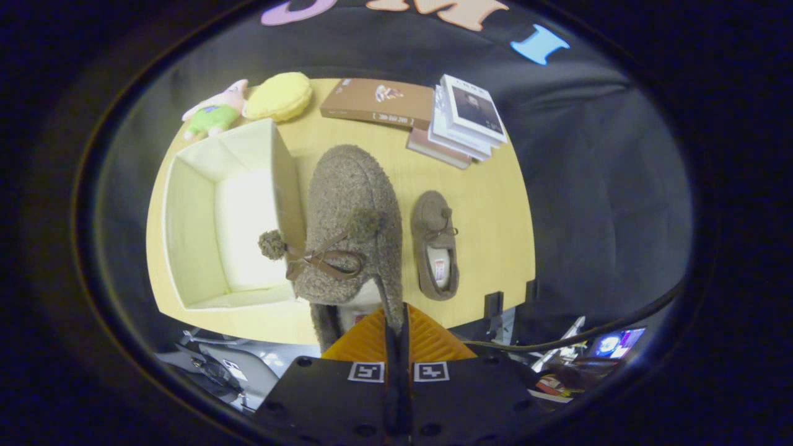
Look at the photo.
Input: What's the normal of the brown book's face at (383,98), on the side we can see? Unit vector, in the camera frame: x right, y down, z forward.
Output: [0.12, -0.21, -0.97]
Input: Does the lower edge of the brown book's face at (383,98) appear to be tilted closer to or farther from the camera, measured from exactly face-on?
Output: Closer to the camera.
